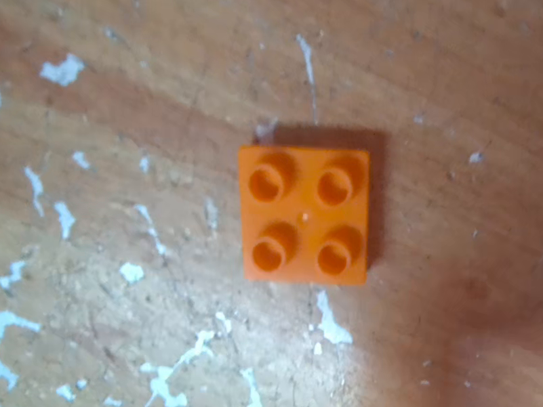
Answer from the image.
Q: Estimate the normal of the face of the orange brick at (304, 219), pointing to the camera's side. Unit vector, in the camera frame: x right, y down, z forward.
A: x=-0.24, y=0.12, z=-0.96
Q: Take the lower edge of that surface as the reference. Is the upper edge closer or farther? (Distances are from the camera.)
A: closer
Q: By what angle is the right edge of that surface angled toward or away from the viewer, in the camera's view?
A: 10° toward the viewer
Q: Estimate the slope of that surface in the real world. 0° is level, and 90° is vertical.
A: 4°
